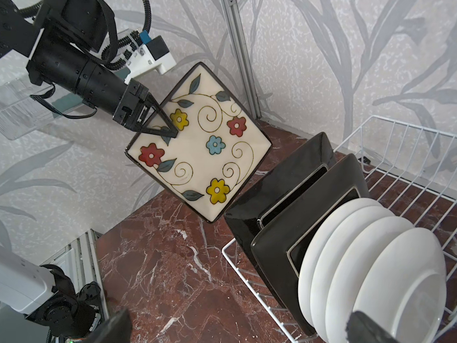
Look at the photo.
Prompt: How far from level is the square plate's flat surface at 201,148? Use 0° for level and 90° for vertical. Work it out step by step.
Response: Normal (right, down, forward): (0.28, 0.08, -0.96)
Up: (-0.31, -0.72, -0.62)
Result: 63 degrees

